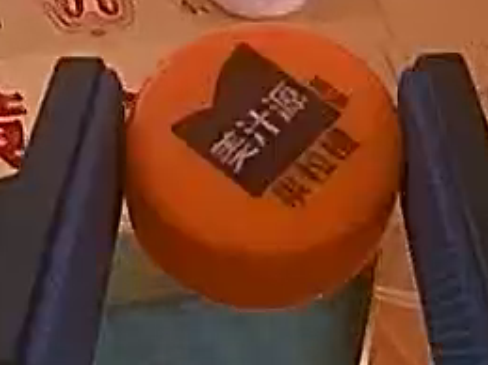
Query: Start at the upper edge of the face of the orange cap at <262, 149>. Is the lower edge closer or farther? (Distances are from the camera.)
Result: Closer
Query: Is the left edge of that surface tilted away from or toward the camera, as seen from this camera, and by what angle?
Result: Toward the camera by 1°
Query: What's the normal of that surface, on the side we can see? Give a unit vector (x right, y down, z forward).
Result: x=0.00, y=-0.43, z=-0.90
